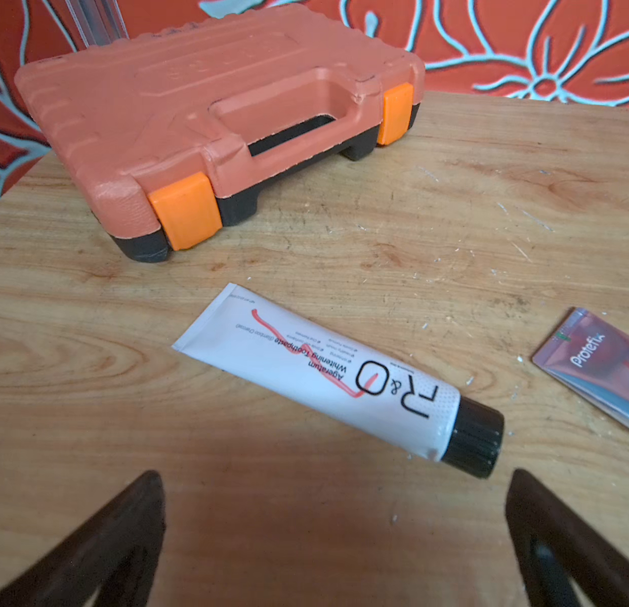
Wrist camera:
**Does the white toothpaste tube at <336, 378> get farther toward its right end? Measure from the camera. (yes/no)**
No

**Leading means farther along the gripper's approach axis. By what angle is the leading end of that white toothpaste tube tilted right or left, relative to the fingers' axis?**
61 deg left

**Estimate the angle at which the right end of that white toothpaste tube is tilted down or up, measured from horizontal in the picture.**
25 deg down

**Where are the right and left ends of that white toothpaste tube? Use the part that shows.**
<499, 452> and <190, 310>

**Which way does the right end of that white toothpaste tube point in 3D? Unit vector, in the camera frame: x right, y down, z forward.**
x=0.85, y=0.30, z=-0.43

